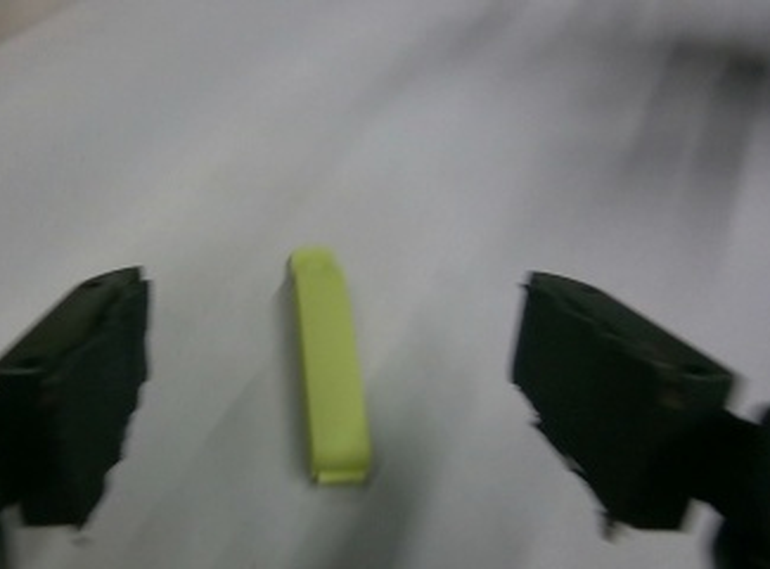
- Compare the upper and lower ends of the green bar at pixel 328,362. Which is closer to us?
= lower
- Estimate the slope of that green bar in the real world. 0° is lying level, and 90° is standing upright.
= 3°
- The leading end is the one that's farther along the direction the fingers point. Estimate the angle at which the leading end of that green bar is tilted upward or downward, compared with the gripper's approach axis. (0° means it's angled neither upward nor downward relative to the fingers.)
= up by 42°
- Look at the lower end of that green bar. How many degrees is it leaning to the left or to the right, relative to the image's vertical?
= right by 8°
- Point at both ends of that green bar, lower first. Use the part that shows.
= 345,486 and 313,246
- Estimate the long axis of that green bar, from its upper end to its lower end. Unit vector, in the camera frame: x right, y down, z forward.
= [0.18, 0.86, -0.49]
